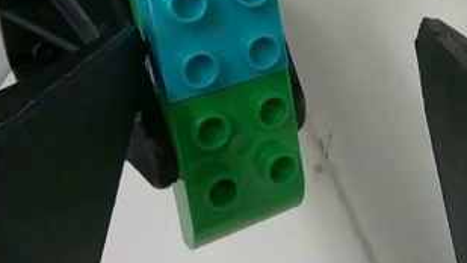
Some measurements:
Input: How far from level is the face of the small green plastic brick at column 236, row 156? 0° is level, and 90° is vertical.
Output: 76°
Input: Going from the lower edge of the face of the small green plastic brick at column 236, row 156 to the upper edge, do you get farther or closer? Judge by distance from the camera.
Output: closer
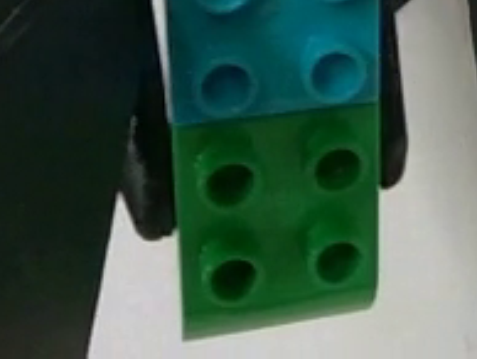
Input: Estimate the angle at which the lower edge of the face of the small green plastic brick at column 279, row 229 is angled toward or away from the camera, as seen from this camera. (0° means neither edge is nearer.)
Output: 37° away
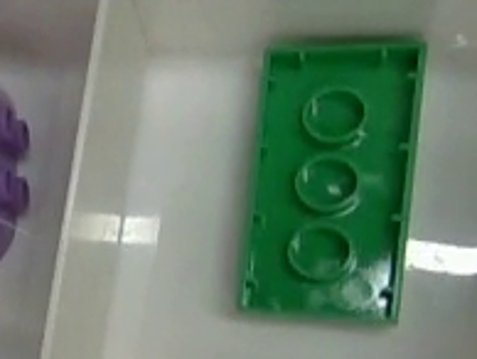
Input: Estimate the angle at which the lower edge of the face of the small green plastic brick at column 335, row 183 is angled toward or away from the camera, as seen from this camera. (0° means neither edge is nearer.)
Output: 9° toward
